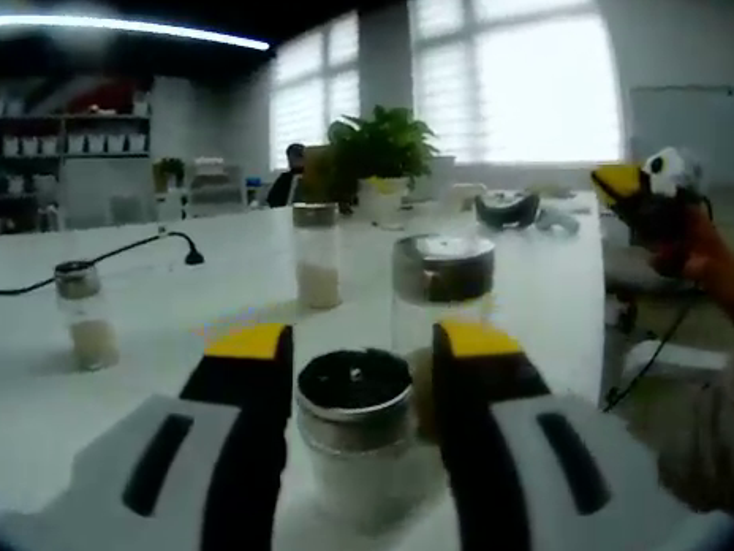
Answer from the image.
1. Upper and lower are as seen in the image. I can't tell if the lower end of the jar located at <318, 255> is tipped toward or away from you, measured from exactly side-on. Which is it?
away
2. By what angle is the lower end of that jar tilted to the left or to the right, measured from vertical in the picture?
right by 3 degrees
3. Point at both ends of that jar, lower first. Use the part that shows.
<321, 307> and <316, 203>
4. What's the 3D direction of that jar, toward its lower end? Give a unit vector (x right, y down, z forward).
[0.01, 0.94, 0.34]
